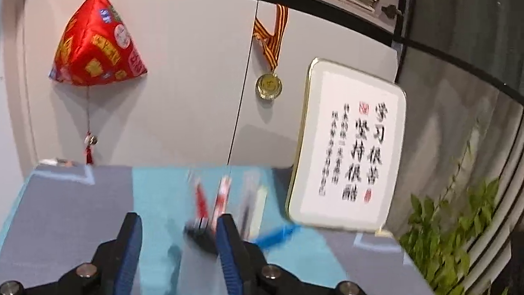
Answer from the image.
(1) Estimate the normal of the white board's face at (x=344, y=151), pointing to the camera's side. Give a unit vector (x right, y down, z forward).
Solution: [0.19, 0.04, -0.98]
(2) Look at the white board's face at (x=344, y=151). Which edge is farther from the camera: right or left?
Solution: right
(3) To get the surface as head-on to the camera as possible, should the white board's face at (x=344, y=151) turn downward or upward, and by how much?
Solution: turn it up by 4 degrees
